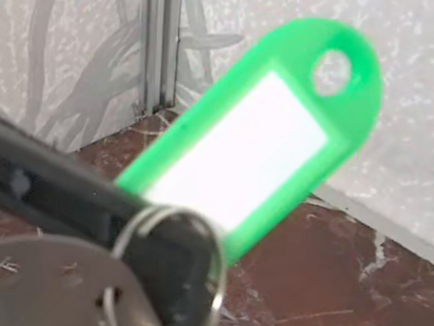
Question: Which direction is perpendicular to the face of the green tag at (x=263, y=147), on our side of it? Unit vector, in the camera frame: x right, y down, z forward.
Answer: [0.22, 0.10, -0.97]

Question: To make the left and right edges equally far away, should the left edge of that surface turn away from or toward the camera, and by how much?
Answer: Turn it away from the camera by 16°.

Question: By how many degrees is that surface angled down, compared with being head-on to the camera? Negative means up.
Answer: 5

